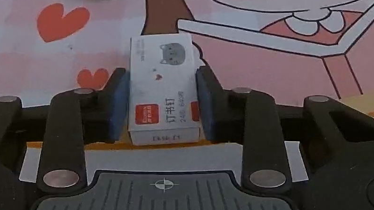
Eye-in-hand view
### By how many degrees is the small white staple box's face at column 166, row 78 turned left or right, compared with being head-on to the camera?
Left by 4 deg

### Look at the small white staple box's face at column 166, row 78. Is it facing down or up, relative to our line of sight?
Up

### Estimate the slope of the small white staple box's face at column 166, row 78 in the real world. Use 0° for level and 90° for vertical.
1 deg

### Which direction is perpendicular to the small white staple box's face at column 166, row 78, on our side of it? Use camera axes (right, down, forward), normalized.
(-0.01, -0.49, -0.87)

